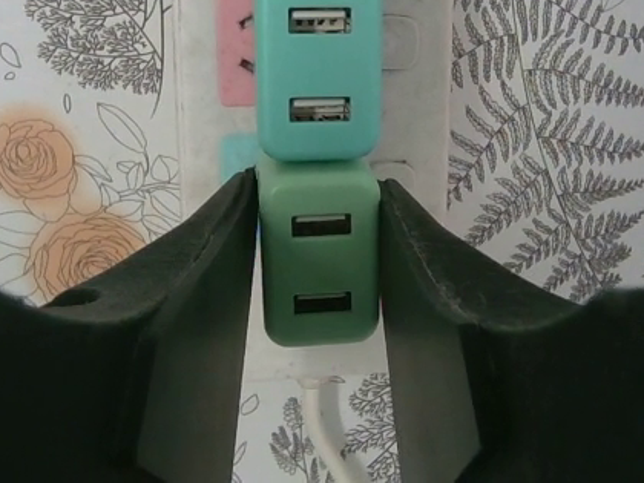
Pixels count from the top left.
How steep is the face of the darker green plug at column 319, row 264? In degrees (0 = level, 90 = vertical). 0 degrees.
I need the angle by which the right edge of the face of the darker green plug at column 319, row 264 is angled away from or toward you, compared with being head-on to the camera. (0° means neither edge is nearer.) Away from me by 7 degrees.
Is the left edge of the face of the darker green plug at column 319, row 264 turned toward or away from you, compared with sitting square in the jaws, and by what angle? Toward me by 7 degrees.
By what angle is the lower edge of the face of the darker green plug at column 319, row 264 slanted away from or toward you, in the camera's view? Away from me by 24 degrees.
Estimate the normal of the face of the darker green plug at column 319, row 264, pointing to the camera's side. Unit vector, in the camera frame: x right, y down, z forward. (0.11, 0.37, -0.92)
